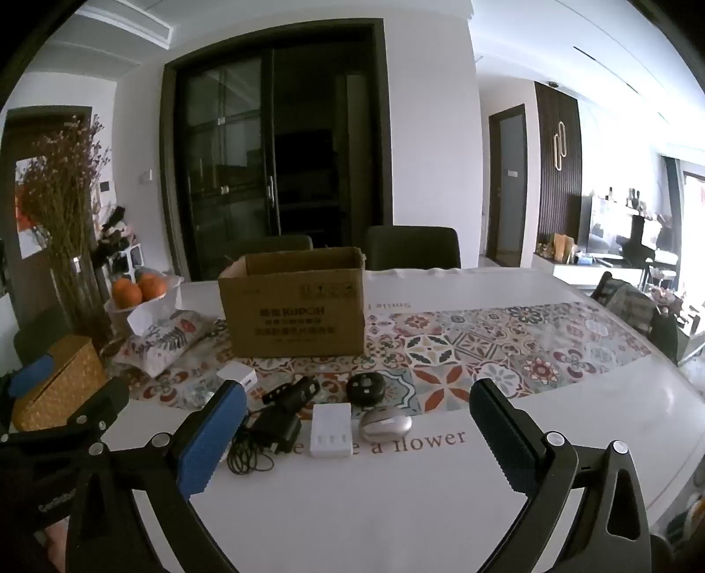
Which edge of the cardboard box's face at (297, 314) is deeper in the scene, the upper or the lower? The lower edge.
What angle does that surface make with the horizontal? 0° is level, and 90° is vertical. 90°.
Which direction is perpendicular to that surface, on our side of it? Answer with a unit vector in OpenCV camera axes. x=0.00, y=0.37, z=-0.93
